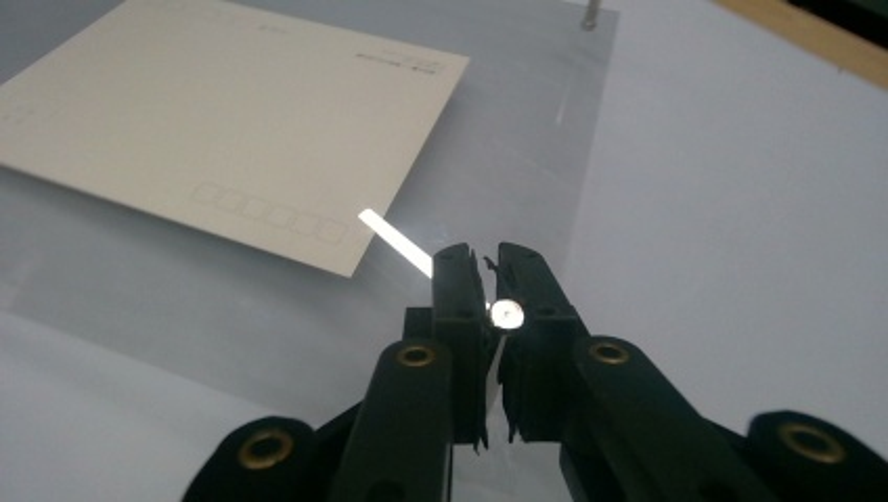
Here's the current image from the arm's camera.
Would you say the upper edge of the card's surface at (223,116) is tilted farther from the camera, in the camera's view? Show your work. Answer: Normal (right, down, forward): [0.08, -0.53, -0.85]
Result: yes
